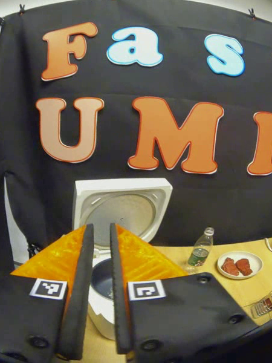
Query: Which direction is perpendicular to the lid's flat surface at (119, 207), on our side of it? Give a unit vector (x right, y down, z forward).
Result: (0.46, 0.45, -0.76)
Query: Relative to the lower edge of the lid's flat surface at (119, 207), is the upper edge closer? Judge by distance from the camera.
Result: yes
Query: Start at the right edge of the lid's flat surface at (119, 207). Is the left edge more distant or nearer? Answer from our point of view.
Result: nearer
